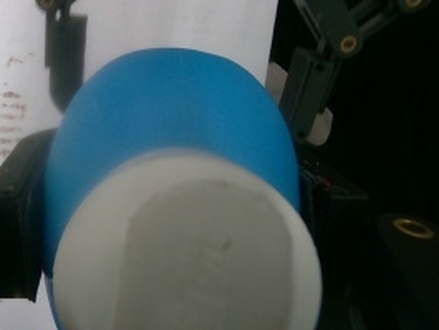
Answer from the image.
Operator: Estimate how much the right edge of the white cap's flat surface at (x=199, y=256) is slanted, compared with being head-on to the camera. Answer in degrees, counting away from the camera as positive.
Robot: 12
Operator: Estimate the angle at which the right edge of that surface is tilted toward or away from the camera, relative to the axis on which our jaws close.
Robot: 0°
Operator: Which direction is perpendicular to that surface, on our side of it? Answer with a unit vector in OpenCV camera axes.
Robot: (0.26, 0.03, -0.97)
